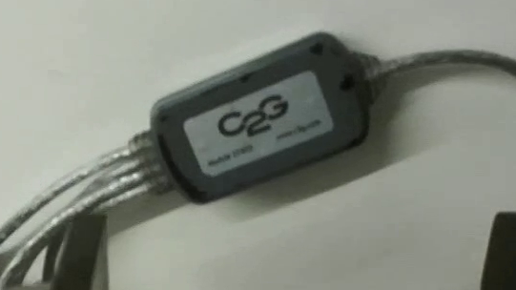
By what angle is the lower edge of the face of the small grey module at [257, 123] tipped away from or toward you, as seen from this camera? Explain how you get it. Normal (right, down, forward): (-0.03, 0.27, -0.96)
Result: Away by 14 degrees.
